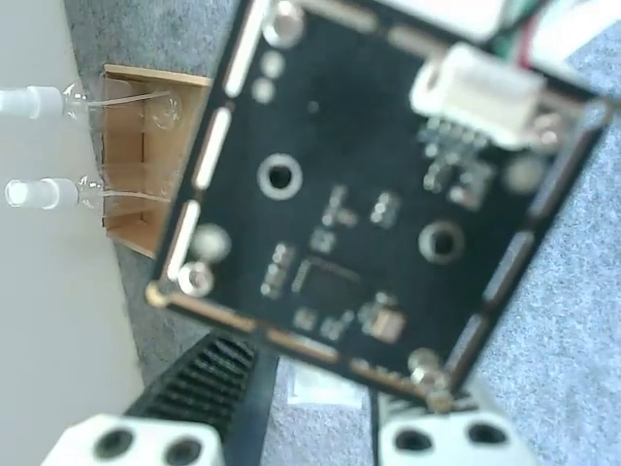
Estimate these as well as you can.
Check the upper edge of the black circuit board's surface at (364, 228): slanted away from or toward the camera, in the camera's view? toward the camera
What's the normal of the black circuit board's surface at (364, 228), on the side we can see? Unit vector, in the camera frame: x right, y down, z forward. [-0.12, 0.28, -0.95]
